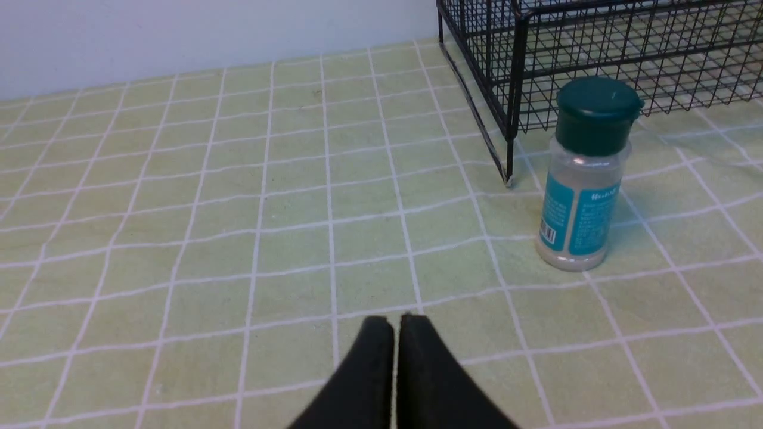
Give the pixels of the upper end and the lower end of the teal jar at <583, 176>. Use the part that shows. <600, 77> and <567, 270>
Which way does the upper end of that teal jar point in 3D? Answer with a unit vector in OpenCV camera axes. (-0.10, -0.77, -0.63)
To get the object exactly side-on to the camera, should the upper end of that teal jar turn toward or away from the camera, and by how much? turn it 36 degrees away from the camera
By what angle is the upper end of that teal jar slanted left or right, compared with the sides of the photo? 10 degrees right
